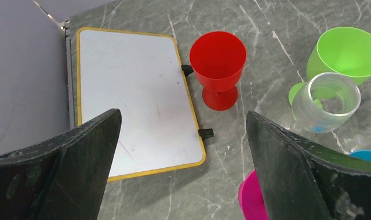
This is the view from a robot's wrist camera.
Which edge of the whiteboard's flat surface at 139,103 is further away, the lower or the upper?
The upper edge
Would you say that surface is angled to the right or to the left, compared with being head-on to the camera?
To the right
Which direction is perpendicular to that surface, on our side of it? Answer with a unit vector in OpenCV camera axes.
(0.38, -0.42, -0.82)
